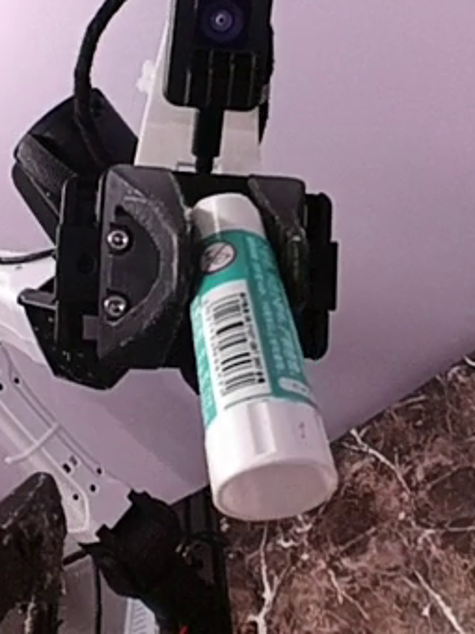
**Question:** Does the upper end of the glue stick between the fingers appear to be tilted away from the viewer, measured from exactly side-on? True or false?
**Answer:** true

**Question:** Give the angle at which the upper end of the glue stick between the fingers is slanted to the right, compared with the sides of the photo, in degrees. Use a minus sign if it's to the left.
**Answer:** -10

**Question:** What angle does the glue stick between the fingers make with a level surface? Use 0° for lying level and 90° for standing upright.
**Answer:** 25°

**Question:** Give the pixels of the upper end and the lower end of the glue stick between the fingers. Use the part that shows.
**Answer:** (224, 193) and (280, 518)

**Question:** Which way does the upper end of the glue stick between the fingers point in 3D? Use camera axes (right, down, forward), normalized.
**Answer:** [-0.11, -0.73, 0.68]

